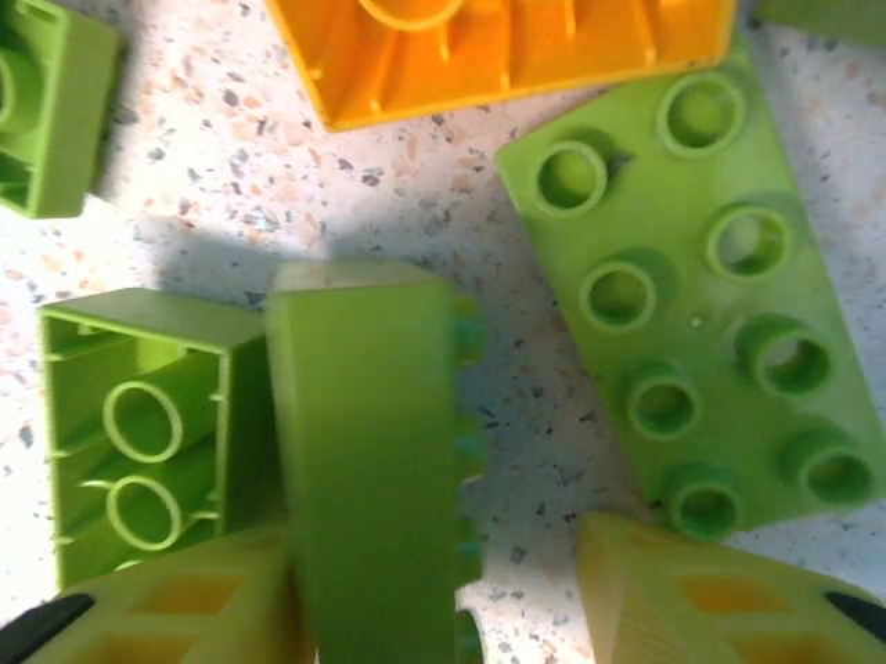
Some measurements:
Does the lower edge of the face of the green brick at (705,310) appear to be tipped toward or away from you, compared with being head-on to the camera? away
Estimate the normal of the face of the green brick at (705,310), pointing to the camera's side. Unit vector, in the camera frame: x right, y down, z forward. x=-0.22, y=0.25, z=-0.94
